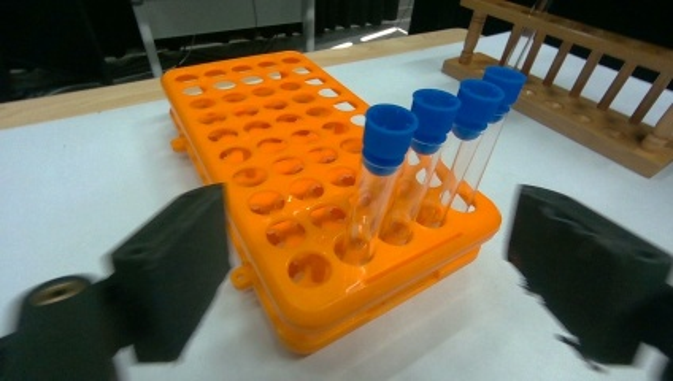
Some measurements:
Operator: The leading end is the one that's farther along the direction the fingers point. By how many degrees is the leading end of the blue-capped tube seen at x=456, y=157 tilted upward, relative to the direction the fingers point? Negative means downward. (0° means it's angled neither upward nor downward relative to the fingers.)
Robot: -62
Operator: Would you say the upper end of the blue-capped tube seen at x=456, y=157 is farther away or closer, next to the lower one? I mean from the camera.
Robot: closer
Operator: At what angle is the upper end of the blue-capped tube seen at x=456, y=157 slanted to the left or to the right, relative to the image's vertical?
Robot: right by 22°
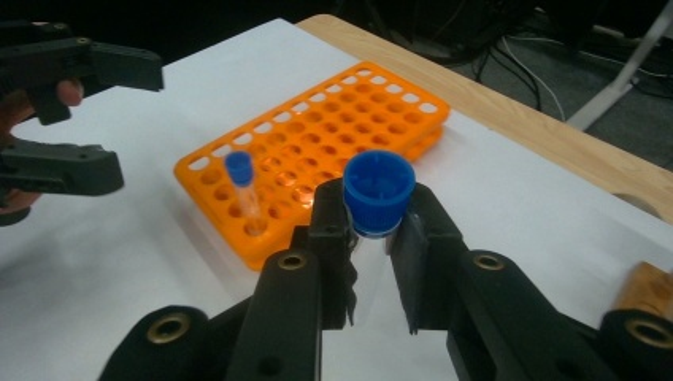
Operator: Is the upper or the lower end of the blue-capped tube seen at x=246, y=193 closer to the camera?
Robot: upper
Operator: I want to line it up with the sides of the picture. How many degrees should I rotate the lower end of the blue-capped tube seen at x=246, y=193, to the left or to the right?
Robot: turn it left by 15°
